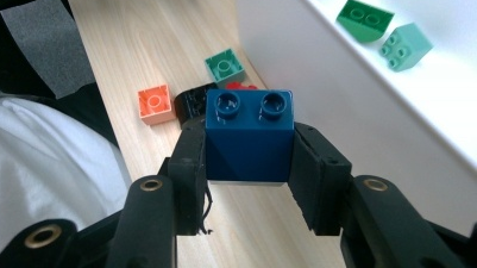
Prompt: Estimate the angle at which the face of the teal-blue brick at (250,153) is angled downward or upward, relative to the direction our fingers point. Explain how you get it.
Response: Normal (right, down, forward): [-0.01, 0.40, -0.92]
Fingers: [-0.06, -0.34, 0.94]
Result: 4° downward

